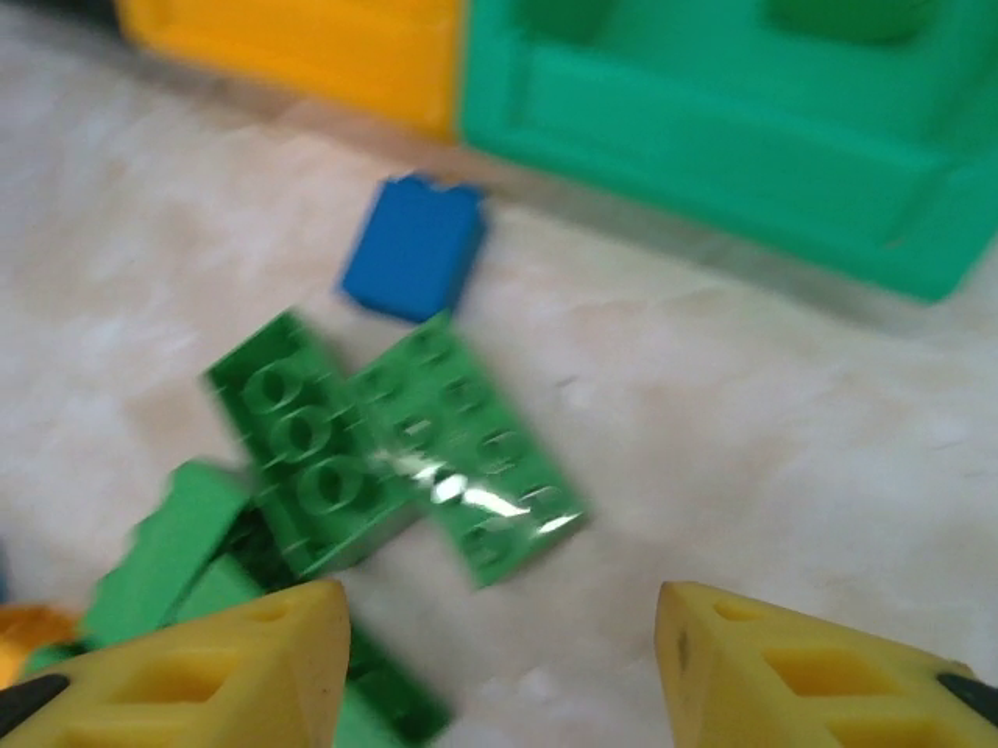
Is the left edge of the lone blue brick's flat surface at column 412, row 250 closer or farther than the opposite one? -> Farther
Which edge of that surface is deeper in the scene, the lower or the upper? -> Upper
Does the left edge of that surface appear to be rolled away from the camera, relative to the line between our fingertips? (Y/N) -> Y
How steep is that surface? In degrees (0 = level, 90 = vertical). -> 1 deg
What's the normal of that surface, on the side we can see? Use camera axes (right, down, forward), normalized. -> x=-0.21, y=-0.27, z=-0.94
